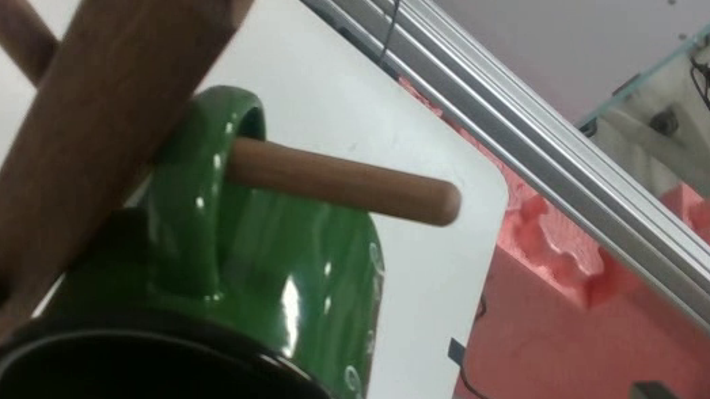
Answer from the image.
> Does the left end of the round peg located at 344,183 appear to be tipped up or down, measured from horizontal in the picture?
Up
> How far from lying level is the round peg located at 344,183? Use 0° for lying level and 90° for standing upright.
33 deg
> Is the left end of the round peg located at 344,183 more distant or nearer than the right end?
More distant
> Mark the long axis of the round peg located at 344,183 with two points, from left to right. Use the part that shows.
229,156 and 460,210
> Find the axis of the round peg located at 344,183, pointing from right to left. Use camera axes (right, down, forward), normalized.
[-0.95, -0.23, 0.20]
